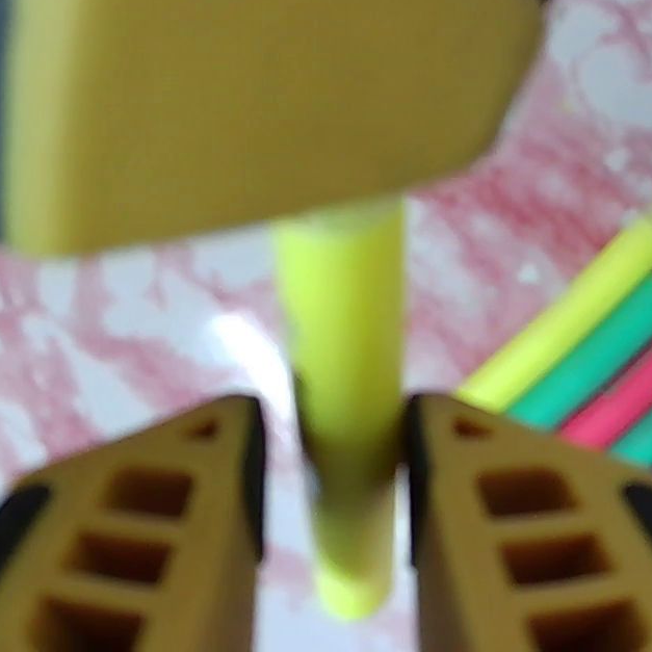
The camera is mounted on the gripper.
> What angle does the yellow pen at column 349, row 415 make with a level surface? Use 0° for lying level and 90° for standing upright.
32 degrees
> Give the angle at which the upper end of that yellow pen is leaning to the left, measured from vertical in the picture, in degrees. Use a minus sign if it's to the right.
1
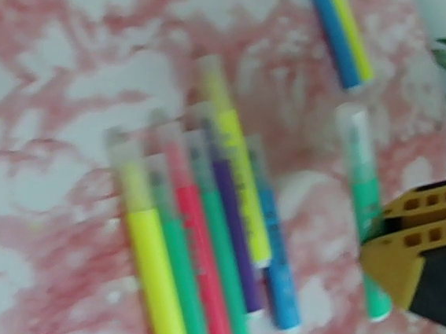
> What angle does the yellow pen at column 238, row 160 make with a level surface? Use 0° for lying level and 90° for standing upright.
3 degrees
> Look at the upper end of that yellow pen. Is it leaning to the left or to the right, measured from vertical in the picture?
to the left
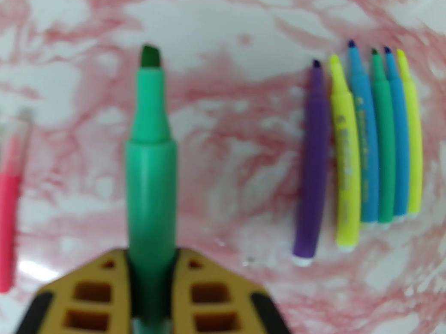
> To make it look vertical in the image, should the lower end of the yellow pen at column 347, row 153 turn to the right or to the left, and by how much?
turn it to the left by 4 degrees
